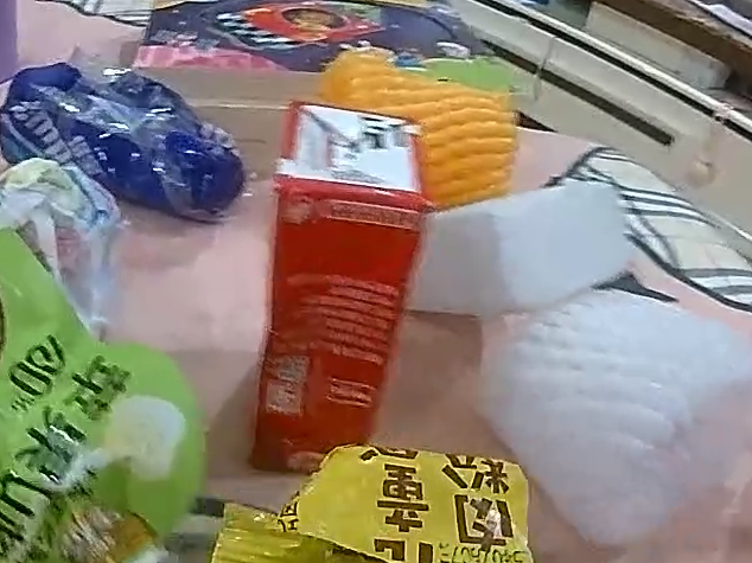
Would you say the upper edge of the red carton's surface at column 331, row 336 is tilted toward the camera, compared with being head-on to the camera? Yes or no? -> Yes.
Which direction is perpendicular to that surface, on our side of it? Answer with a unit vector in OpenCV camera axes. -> x=0.02, y=0.56, z=-0.83
